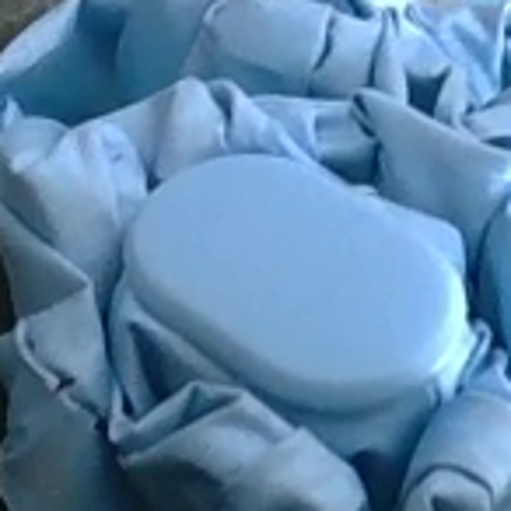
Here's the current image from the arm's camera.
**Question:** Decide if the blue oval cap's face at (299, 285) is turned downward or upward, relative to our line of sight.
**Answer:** Upward

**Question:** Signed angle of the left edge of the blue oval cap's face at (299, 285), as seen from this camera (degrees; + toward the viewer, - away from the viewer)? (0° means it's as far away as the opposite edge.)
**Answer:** 6

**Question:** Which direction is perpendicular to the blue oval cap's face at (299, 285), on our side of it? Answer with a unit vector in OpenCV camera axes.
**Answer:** [0.07, -0.58, -0.81]

